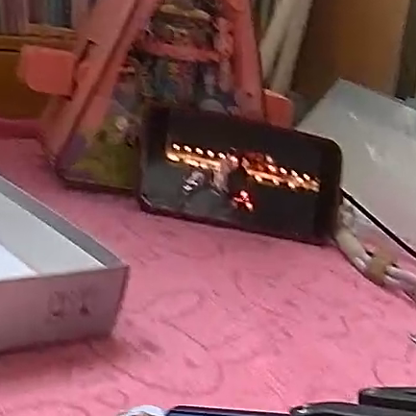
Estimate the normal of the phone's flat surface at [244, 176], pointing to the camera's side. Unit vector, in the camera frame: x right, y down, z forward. [0.28, -0.05, -0.96]
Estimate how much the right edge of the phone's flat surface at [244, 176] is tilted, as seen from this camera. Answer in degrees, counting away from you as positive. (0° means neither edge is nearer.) 20
